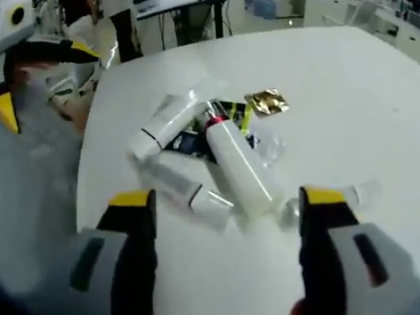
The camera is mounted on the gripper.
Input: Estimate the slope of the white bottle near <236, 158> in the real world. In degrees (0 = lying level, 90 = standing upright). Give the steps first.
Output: Ends: upper <206, 103>; lower <267, 212>
Axis, lower to upper (right, down, forward): (-0.37, -0.80, 0.47)
Up: (-0.11, -0.55, -0.83)
Result: 5 deg
